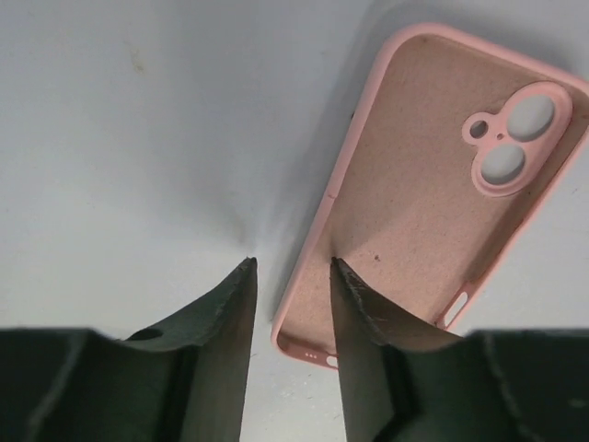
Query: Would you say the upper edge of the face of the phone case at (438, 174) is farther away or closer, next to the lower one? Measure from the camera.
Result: Closer.
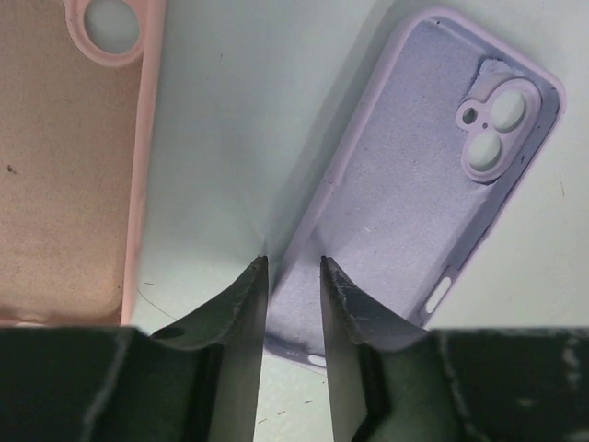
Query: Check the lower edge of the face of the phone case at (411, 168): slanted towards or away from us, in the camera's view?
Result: Away.
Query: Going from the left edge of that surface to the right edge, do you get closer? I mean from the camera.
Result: Nope.
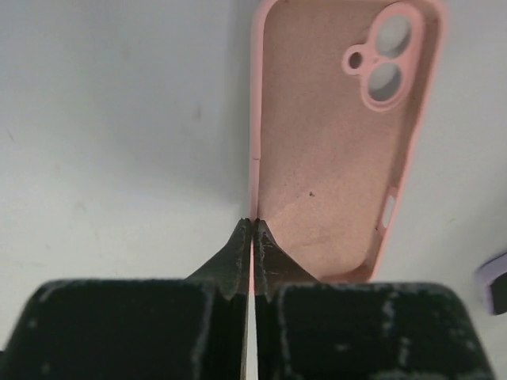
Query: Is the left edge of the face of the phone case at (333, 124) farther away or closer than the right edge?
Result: Closer.
